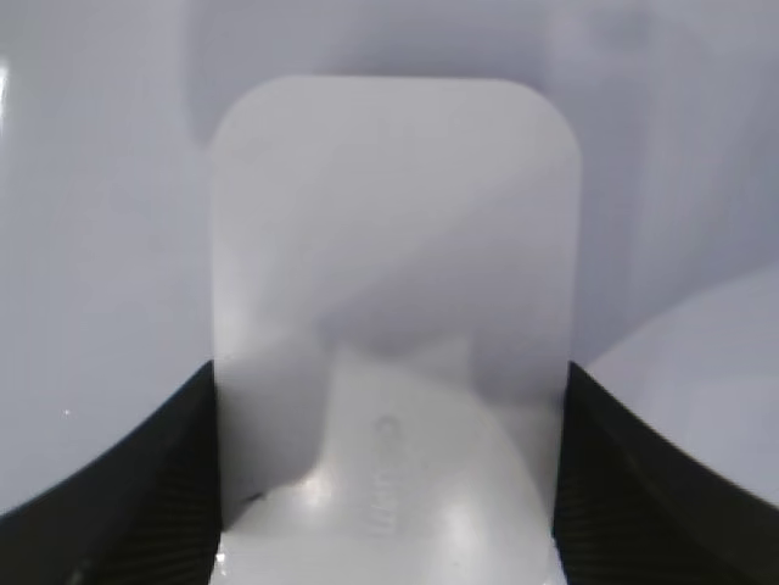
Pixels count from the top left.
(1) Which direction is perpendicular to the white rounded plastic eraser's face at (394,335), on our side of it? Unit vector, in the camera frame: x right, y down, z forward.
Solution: (0.02, 0.20, -0.98)
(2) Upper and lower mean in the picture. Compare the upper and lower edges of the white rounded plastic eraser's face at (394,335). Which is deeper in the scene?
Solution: Lower.
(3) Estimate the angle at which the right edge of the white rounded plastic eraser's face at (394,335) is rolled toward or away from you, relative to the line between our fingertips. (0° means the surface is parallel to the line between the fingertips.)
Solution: 0 degrees.
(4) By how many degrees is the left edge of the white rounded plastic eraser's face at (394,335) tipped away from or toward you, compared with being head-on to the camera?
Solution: Toward by 2 degrees.
